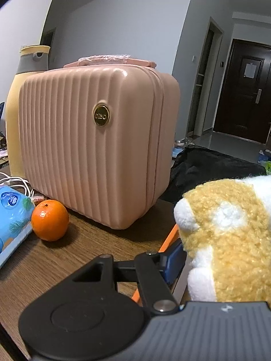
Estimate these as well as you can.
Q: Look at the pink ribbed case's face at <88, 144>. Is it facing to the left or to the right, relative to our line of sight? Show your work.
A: Normal (right, down, forward): x=-0.53, y=0.37, z=-0.76
Result: Left
